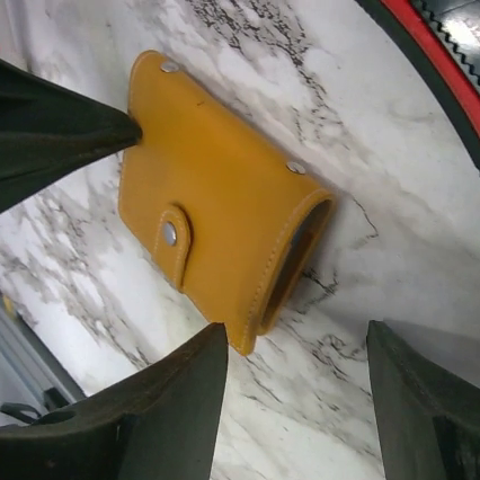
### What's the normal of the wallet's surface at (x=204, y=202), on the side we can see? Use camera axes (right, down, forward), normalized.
[-0.77, 0.11, -0.63]

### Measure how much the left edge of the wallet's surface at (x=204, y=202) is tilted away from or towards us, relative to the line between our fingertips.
Away by 41°

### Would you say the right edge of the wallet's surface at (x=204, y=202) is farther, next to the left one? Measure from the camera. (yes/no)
No

